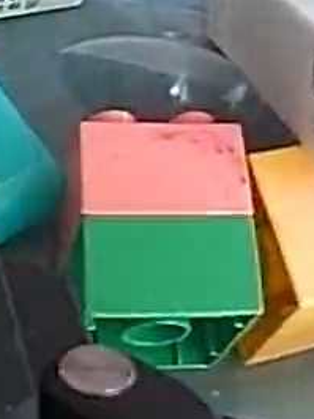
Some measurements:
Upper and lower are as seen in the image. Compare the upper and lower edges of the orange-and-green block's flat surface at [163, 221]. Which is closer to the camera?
lower
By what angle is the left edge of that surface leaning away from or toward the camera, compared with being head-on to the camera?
14 degrees toward
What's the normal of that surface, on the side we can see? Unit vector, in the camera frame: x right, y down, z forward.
[0.21, -0.44, -0.87]
